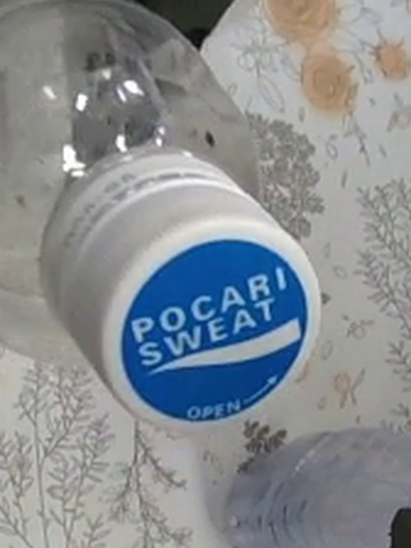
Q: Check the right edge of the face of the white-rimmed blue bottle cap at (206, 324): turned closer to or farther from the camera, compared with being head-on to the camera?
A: Farther
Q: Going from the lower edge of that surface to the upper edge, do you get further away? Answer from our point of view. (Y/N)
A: N
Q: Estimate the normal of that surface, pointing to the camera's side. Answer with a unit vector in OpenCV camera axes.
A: [0.36, 0.37, -0.86]
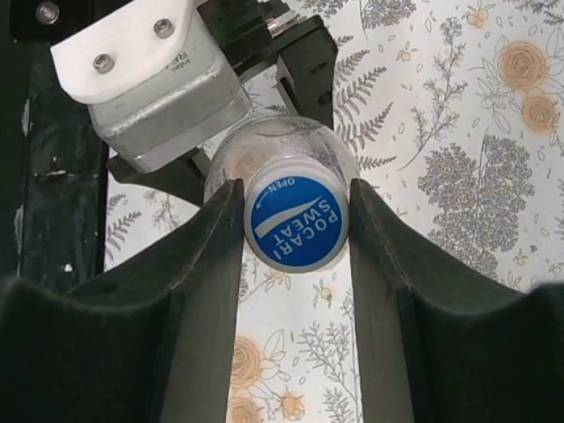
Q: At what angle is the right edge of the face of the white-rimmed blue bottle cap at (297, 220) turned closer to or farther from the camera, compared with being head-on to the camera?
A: Farther by 3 degrees
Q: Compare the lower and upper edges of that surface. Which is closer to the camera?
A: Upper
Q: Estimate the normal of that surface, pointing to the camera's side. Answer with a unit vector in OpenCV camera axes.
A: [0.03, 0.28, -0.96]
